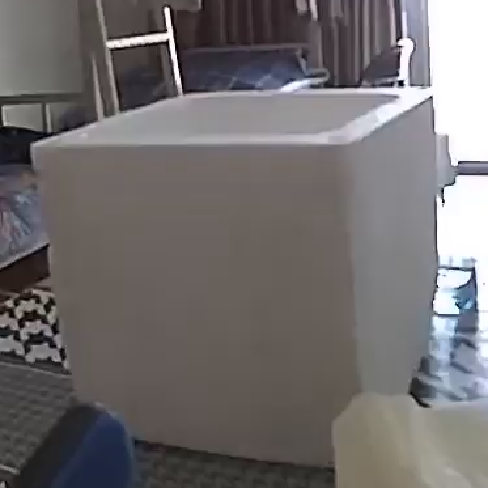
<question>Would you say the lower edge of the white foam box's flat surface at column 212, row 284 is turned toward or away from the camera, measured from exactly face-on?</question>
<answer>away</answer>
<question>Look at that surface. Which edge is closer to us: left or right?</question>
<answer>right</answer>
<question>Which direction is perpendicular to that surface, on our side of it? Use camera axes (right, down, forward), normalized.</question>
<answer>(-0.41, 0.31, -0.86)</answer>
